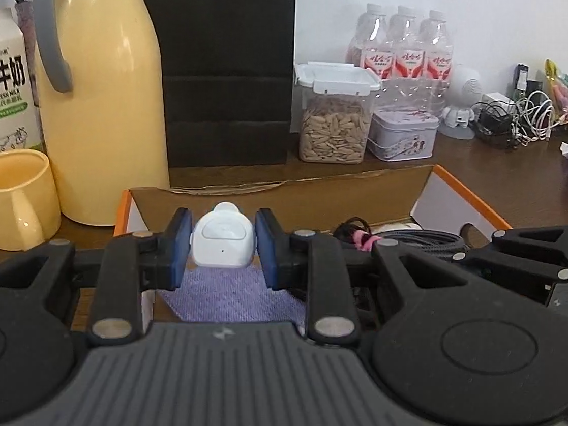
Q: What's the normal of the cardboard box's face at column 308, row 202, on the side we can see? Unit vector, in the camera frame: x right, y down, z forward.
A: [0.26, 0.57, -0.78]
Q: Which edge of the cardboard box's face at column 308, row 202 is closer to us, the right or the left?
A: left
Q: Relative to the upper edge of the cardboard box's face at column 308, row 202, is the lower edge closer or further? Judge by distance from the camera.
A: further
